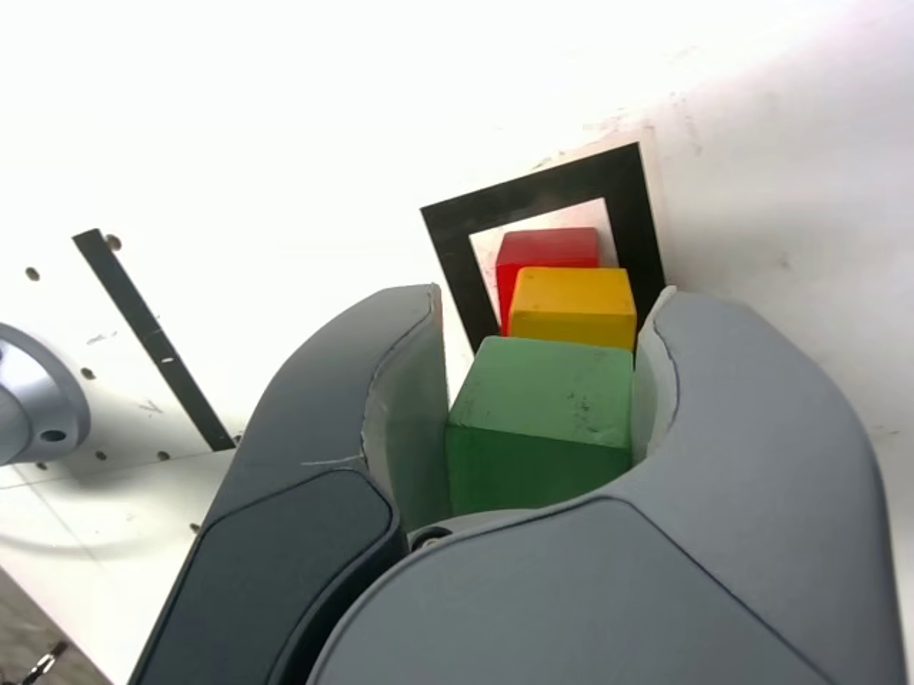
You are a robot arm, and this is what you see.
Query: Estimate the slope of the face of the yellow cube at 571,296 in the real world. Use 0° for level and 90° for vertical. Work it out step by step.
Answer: Normal (right, down, forward): x=-0.08, y=-0.85, z=-0.52
Up: x=-0.18, y=0.48, z=-0.86
Result: 87 degrees.
